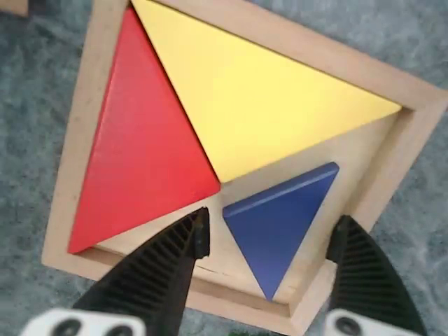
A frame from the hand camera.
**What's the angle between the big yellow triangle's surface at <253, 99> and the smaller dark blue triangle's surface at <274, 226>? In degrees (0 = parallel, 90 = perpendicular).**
4 deg

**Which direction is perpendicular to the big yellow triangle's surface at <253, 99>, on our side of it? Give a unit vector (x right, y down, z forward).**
[0.00, 0.34, -0.94]

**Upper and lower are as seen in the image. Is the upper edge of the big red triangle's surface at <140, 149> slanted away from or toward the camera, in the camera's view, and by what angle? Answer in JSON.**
{"direction": "toward", "degrees": 17}

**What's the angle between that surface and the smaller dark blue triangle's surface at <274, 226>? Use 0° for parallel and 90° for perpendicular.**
4 deg

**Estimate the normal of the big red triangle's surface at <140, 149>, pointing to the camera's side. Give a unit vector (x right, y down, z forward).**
[0.01, 0.33, -0.94]

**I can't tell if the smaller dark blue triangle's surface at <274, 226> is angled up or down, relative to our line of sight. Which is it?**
down

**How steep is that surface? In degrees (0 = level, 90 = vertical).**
4 deg

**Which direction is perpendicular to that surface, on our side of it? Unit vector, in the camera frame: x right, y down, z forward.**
[0.03, 0.40, -0.92]

